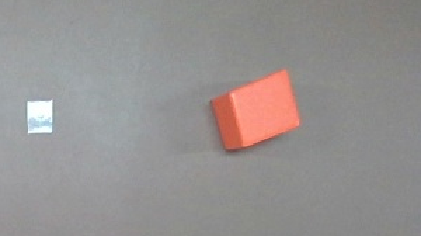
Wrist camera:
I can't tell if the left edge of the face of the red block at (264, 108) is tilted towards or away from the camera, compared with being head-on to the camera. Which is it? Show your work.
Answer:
Normal (right, down, forward): [0.27, 0.00, -0.96]
Result: towards
